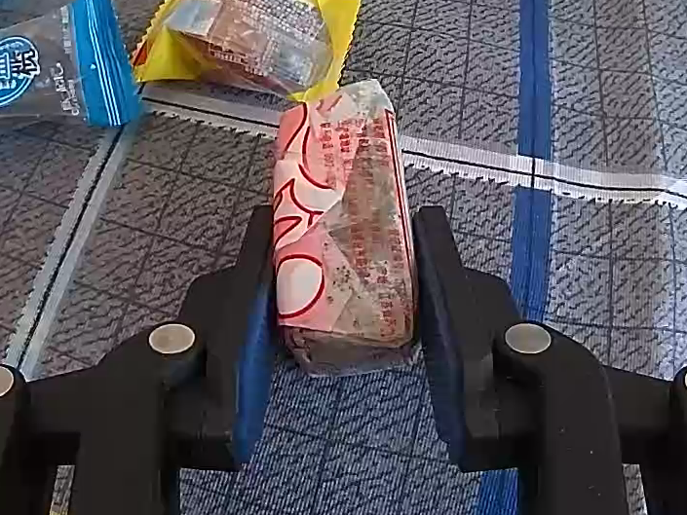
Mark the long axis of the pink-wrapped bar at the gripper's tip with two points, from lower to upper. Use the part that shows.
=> (x=348, y=372) and (x=337, y=82)
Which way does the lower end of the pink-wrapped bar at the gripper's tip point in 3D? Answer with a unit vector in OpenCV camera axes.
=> (0.03, 0.96, -0.28)
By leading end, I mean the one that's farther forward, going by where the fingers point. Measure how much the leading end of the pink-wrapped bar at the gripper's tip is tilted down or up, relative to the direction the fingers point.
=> Up by 41 degrees
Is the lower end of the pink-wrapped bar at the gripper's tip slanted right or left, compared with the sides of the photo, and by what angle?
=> Right by 2 degrees
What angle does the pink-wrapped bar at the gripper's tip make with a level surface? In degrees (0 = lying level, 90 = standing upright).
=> 5 degrees
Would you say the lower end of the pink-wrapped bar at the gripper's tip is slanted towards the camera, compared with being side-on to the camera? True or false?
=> True
